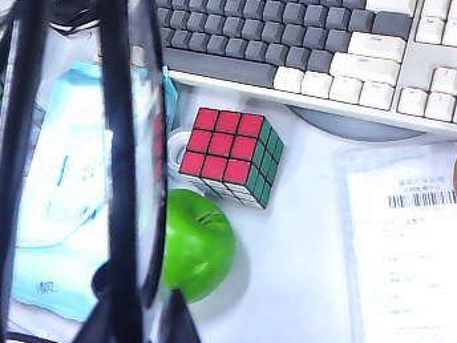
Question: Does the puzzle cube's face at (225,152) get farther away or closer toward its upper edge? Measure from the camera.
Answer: Farther away

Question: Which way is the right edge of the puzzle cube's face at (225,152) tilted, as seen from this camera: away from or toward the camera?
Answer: Toward the camera

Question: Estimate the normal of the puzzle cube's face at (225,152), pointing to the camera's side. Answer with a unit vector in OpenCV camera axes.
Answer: [-0.33, -0.34, -0.88]

